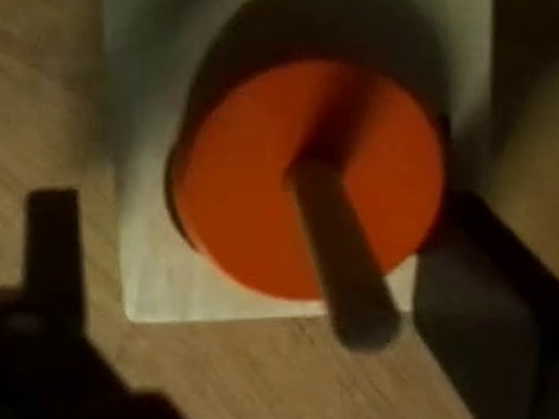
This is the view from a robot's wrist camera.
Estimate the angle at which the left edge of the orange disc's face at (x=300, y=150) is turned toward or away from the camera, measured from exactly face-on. Away by 2°.
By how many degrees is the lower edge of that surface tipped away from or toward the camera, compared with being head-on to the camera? Away by 16°.
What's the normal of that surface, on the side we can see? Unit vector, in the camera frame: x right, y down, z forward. x=-0.05, y=0.33, z=-0.94
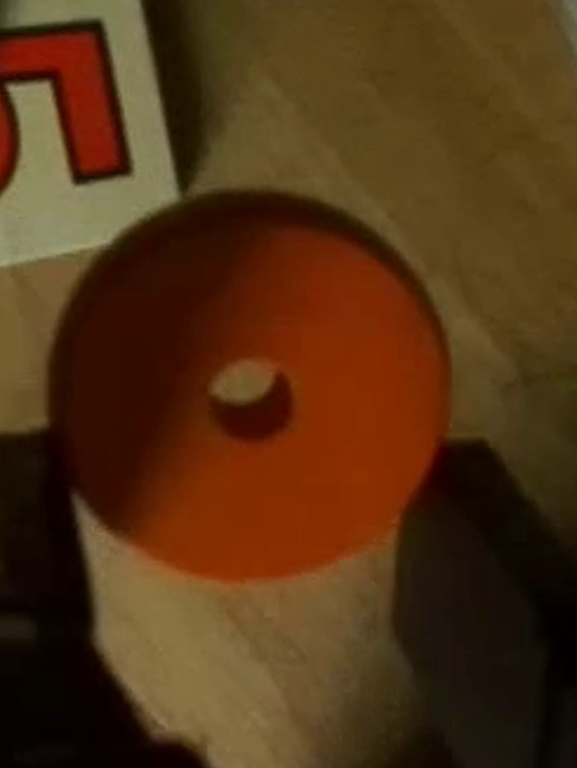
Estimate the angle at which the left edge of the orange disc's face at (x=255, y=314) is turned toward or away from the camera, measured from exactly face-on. Toward by 7°.
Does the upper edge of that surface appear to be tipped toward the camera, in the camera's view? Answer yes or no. Yes.
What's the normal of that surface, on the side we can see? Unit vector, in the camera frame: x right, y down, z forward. x=0.14, y=0.27, z=-0.95
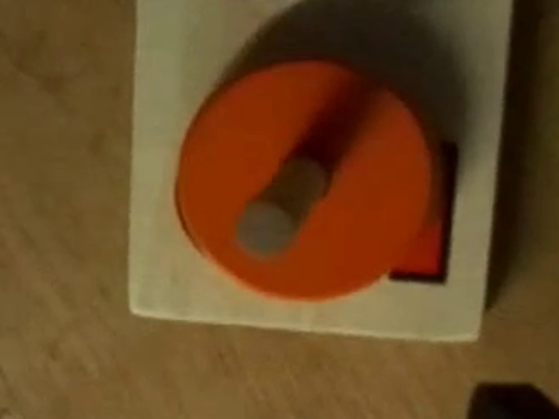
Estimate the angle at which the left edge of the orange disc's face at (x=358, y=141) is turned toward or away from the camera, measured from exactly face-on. Away by 4°.
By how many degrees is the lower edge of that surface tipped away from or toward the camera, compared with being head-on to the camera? Away by 3°.
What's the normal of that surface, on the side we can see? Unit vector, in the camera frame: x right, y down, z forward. x=-0.13, y=0.11, z=-0.99
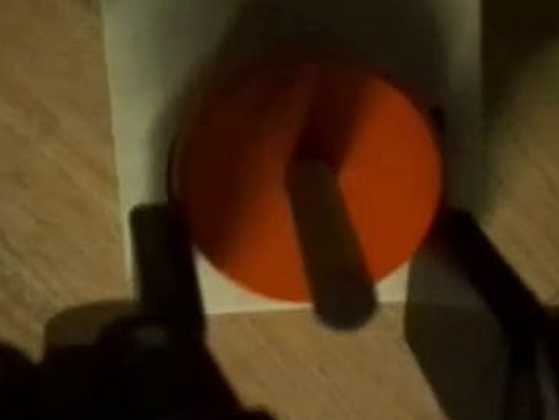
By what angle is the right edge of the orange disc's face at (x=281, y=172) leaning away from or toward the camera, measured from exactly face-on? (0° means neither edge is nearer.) Away by 5°.
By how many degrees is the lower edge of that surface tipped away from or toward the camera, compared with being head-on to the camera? Away by 8°.
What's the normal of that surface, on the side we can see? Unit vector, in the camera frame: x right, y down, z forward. x=0.09, y=0.18, z=-0.98
